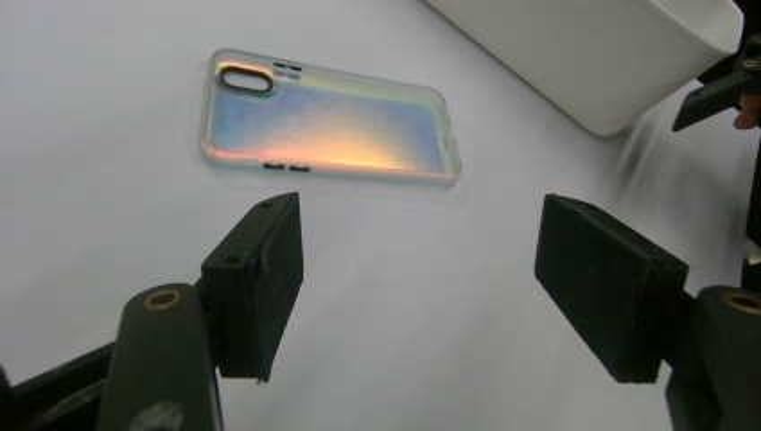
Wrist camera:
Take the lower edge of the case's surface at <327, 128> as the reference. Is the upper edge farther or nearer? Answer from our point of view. farther
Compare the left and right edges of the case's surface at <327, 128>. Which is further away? right
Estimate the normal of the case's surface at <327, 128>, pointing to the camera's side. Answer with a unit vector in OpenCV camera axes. [0.31, -0.46, -0.83]
